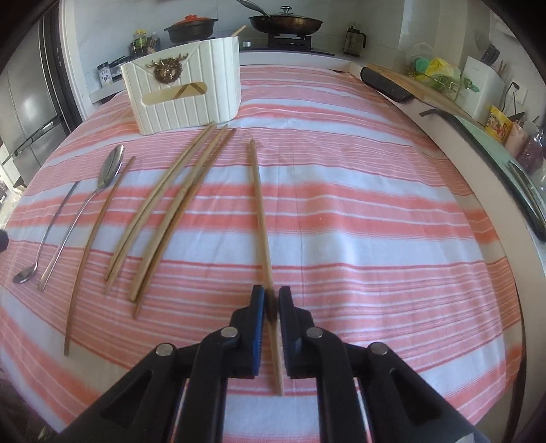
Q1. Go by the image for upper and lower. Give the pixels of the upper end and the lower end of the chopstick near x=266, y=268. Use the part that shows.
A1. x=252, y=139 and x=282, y=395

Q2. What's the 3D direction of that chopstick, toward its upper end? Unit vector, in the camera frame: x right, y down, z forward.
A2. [-0.12, -0.78, 0.61]

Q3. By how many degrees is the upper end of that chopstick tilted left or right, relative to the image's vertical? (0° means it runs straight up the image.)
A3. Left by 7 degrees.

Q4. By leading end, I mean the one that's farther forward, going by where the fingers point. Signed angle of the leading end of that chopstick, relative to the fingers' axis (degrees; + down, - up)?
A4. -41

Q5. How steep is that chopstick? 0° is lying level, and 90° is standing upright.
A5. 1 degree.

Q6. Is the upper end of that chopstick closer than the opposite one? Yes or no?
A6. No.

